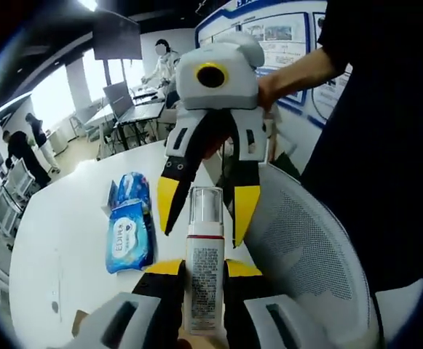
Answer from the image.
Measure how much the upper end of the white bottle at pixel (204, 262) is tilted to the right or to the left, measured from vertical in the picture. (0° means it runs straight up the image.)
2° to the right.
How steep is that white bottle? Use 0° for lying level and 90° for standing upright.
12°.
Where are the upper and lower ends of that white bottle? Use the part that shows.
(207, 187) and (201, 335)
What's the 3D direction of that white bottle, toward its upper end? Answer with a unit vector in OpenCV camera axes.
x=0.01, y=-0.79, z=0.61
